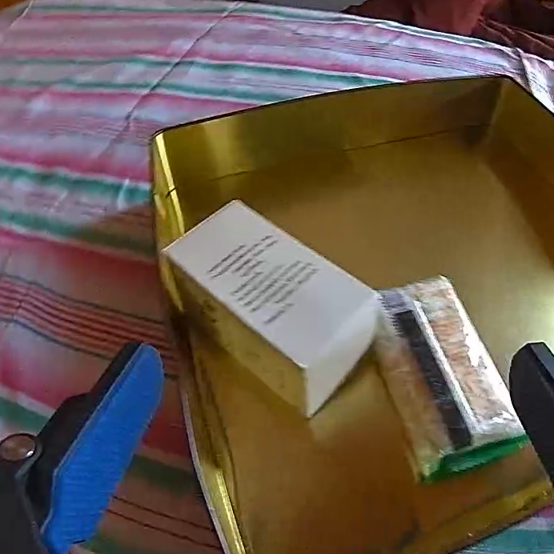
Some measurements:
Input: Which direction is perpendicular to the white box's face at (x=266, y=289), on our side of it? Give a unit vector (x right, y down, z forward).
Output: (-0.08, -0.61, -0.79)
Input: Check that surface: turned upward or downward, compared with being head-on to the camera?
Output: upward
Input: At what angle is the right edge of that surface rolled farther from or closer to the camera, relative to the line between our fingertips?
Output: 0 deg
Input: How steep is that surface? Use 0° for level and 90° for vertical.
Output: 2 deg
